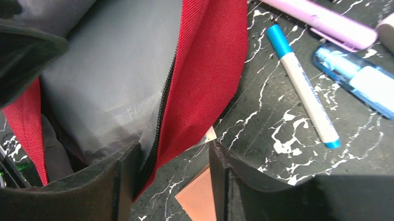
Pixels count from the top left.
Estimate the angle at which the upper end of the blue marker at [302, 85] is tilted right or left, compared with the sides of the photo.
Left by 28 degrees.
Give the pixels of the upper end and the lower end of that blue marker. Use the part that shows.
[271, 26] and [335, 148]
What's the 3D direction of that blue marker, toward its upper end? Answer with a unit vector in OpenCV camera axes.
[-0.42, -0.90, 0.13]
